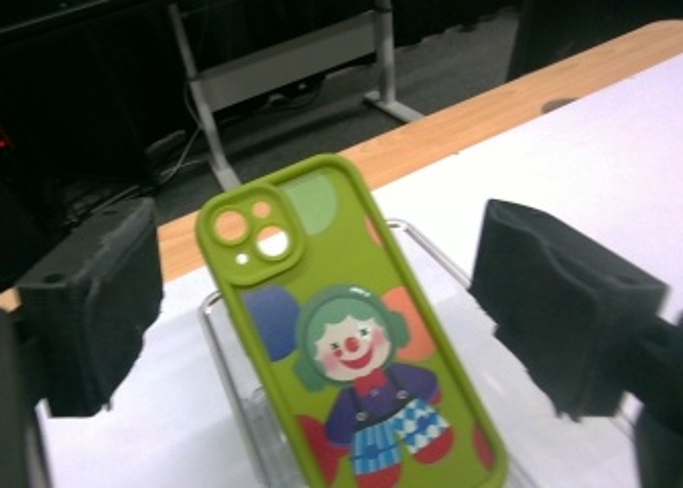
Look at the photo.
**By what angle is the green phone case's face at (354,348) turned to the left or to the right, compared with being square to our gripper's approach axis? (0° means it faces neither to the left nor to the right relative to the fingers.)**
5° to the right

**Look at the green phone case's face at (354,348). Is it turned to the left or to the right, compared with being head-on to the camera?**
To the right

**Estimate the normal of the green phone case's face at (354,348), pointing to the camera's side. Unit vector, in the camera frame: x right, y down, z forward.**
(0.19, -0.25, -0.95)

